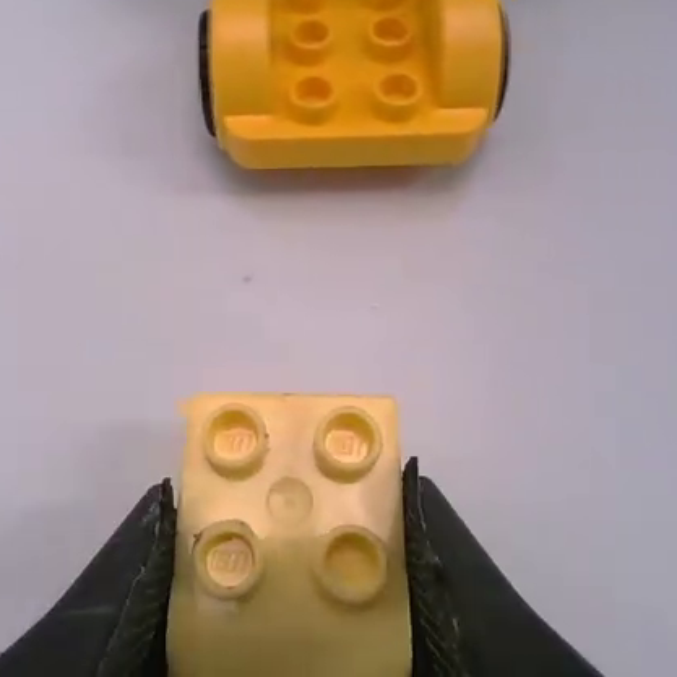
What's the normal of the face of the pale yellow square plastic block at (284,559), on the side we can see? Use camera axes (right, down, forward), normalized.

[0.09, -0.36, -0.93]

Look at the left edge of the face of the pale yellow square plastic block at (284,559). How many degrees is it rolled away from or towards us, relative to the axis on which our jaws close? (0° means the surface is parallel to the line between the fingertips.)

Away by 1 degree

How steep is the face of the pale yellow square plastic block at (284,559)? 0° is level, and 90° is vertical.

3 degrees

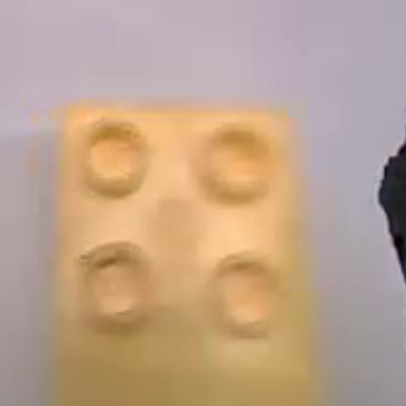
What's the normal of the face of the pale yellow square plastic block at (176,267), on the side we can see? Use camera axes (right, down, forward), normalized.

[0.12, -0.16, -0.98]

